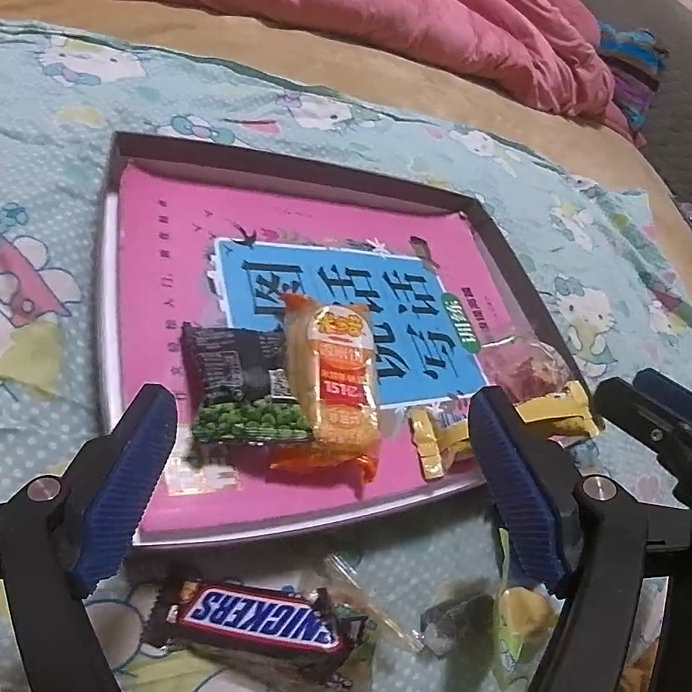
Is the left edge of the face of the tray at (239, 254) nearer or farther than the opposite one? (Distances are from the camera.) nearer
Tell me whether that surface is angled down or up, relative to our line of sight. up
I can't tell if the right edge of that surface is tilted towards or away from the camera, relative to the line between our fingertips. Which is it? away
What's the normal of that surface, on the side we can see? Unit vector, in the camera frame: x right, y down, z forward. [0.46, -0.51, -0.73]
